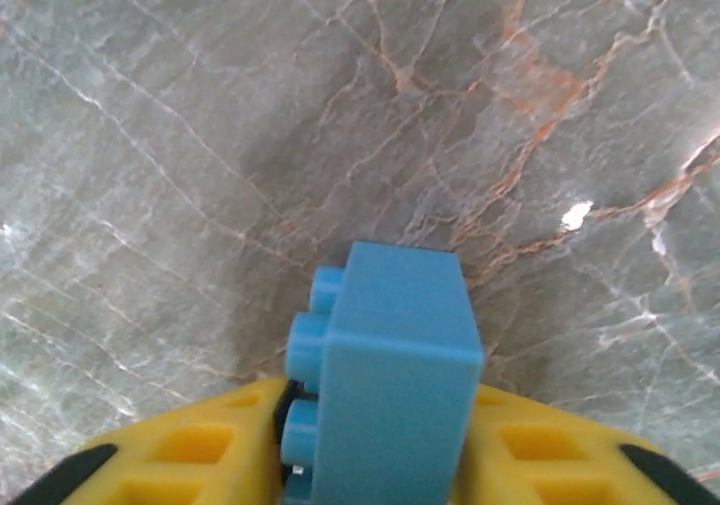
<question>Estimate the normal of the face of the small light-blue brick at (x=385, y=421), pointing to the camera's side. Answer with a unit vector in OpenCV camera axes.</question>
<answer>x=-0.08, y=0.43, z=-0.90</answer>
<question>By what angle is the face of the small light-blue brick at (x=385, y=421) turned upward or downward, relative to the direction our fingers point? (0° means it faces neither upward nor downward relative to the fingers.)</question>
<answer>3° upward.</answer>
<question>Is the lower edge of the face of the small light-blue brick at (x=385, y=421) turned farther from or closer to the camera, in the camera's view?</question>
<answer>Farther from the camera.</answer>
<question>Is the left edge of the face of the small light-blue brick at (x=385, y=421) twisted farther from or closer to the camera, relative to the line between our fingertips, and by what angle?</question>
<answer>4° farther from the camera.</answer>
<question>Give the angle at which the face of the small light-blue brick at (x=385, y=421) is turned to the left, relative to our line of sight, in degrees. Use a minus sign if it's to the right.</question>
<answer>3</answer>
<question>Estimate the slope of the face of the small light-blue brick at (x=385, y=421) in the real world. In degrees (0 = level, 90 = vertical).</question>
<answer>3°.</answer>
